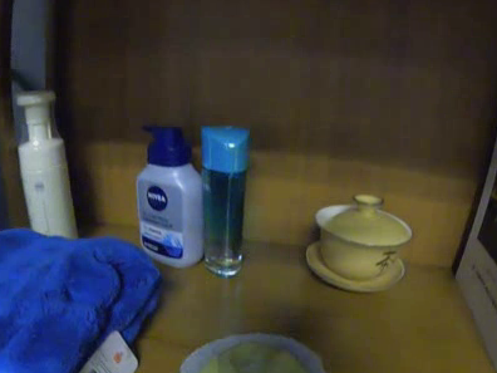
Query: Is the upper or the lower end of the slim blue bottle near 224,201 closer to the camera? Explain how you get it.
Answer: Ends: upper 228,126; lower 221,276
Axis, lower to upper (right, down, forward): (0.07, -0.91, -0.40)
Result: upper
